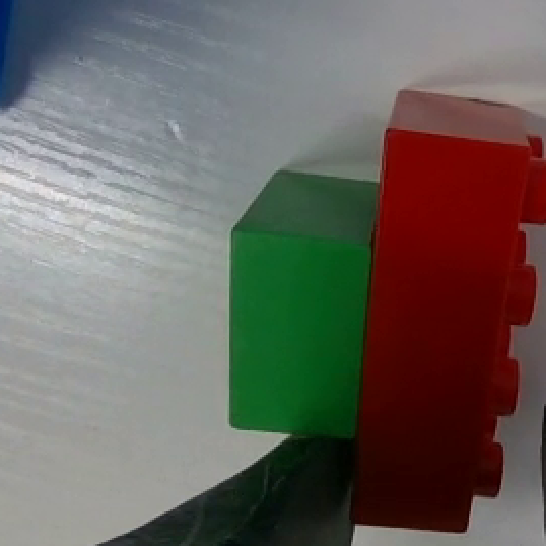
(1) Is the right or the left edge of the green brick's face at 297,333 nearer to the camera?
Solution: the right edge
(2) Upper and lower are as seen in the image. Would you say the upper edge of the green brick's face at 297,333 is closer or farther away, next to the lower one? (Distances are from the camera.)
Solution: closer
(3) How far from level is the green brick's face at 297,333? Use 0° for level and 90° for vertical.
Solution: 2 degrees
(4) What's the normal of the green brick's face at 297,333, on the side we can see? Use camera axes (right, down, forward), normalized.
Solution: [-0.22, 0.35, -0.91]
